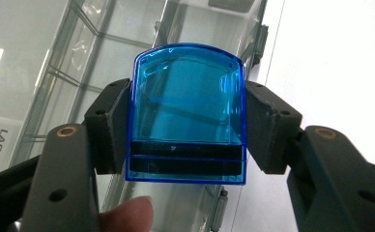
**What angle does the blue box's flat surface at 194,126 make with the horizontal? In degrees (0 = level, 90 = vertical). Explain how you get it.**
Normal (right, down, forward): (0.11, -0.16, -0.98)
Up: (0.02, -0.14, -0.99)
Result: 5 degrees

